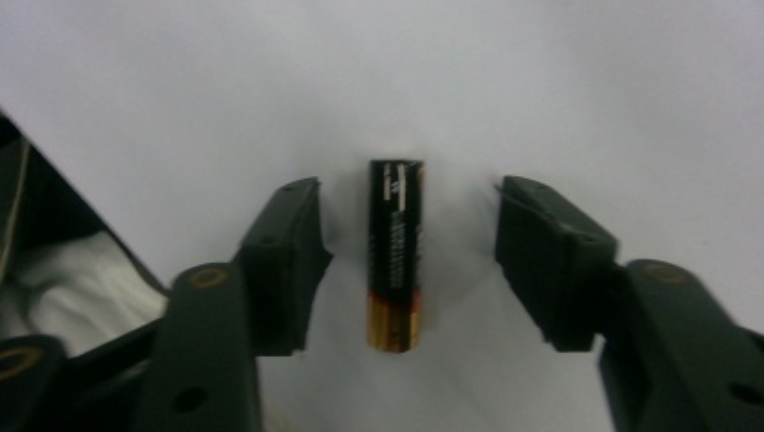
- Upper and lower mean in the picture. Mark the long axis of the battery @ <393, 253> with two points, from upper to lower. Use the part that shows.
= <394, 160> and <392, 351>
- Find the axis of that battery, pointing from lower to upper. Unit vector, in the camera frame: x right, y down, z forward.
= x=0.00, y=-0.98, z=-0.17
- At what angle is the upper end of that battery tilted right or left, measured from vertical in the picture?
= right by 1°
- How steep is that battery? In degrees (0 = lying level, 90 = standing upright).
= 1°
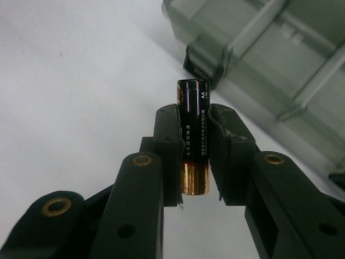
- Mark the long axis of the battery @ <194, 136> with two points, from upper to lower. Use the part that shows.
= <191, 79> and <198, 194>
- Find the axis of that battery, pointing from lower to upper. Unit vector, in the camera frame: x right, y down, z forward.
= x=-0.06, y=-1.00, z=-0.06
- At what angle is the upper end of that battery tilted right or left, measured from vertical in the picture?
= left by 3°
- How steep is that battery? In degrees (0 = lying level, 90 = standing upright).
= 11°
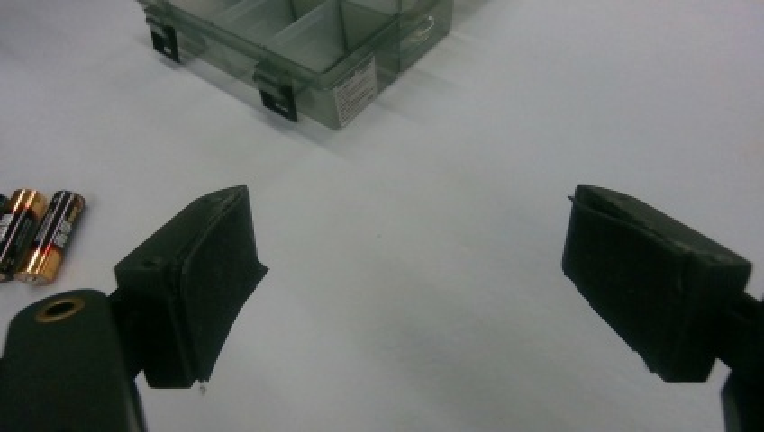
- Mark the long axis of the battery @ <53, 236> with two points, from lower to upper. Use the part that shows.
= <32, 284> and <72, 192>
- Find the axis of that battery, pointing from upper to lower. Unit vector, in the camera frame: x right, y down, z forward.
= x=0.09, y=0.83, z=-0.55
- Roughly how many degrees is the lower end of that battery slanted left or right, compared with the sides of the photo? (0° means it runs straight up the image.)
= left by 24°
